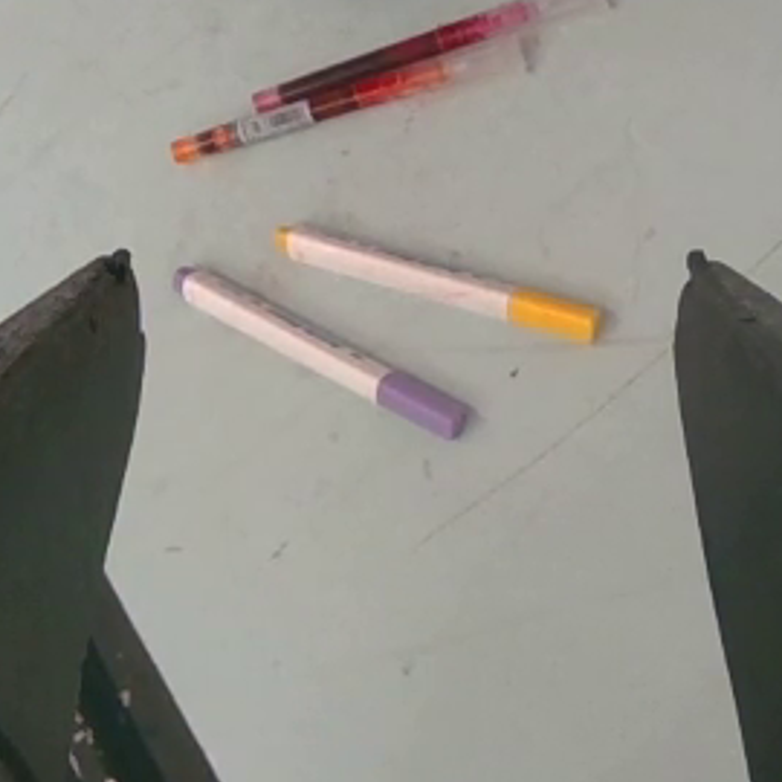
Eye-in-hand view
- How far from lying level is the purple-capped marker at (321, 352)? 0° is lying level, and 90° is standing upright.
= 0 deg
